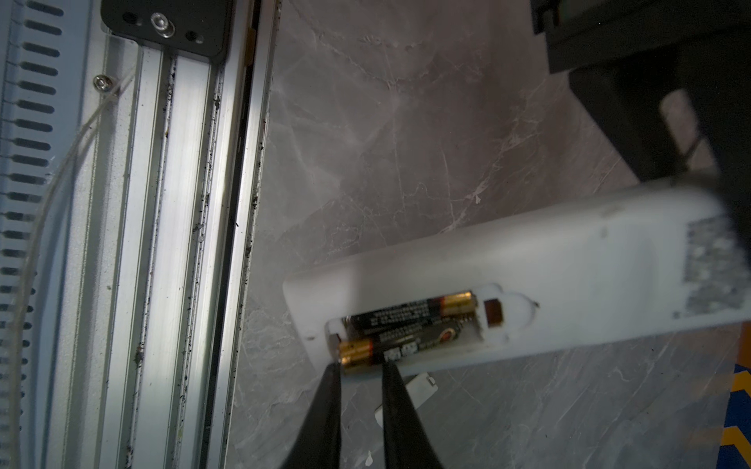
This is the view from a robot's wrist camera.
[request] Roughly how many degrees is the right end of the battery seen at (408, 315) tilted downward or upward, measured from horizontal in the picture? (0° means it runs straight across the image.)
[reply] 12 degrees up
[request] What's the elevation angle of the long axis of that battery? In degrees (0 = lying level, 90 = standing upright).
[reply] 28 degrees
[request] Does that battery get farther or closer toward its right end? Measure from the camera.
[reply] closer
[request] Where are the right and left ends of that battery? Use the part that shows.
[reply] (476, 300) and (343, 329)
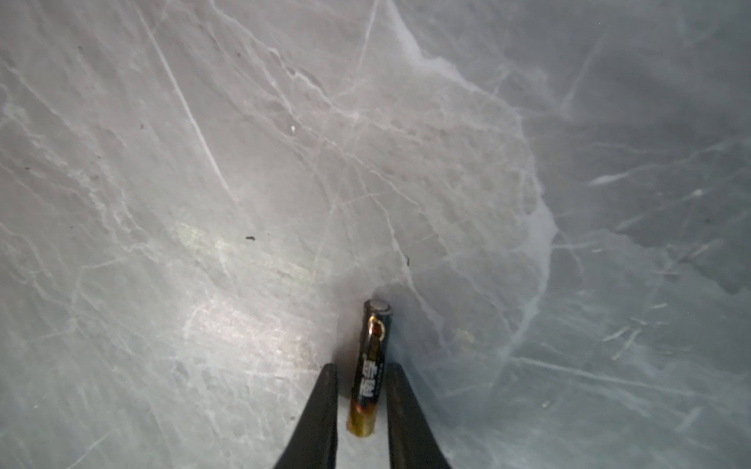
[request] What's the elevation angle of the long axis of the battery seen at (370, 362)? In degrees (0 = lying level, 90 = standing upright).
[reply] 4 degrees
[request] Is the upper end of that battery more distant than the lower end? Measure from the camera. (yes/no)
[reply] no
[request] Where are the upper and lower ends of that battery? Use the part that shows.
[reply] (379, 299) and (359, 437)
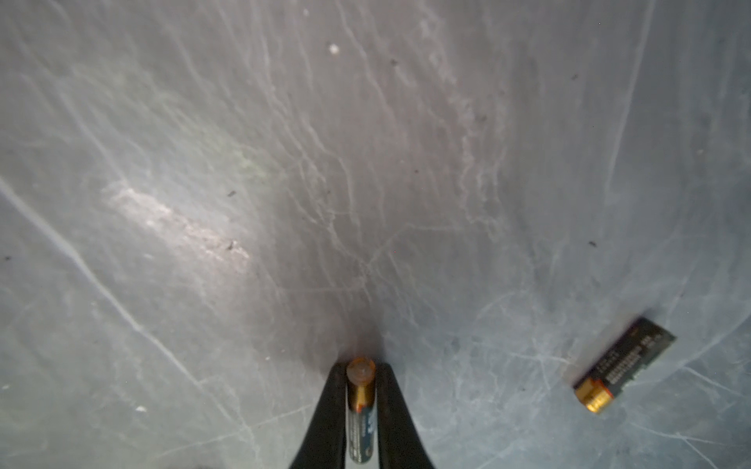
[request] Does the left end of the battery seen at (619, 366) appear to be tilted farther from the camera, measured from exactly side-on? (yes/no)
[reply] yes
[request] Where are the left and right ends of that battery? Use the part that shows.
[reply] (582, 403) and (660, 326)
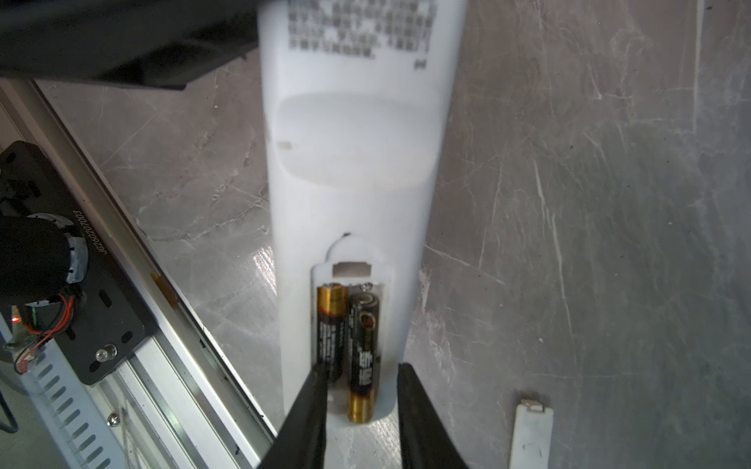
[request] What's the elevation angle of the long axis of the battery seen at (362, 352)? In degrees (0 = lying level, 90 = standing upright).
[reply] 12 degrees
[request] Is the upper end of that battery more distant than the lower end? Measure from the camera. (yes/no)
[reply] no
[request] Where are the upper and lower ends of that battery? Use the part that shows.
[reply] (364, 292) and (359, 423)
